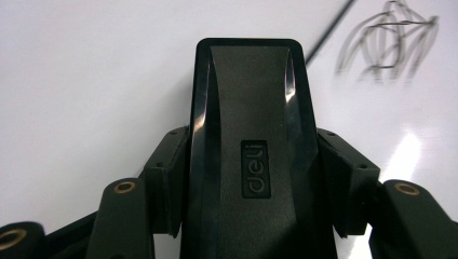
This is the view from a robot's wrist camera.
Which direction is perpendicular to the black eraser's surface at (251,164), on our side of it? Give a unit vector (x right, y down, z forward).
x=0.04, y=-0.42, z=-0.90
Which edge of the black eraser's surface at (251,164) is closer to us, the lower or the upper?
Lower.
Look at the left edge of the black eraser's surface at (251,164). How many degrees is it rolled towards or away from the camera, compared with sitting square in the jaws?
2° towards.
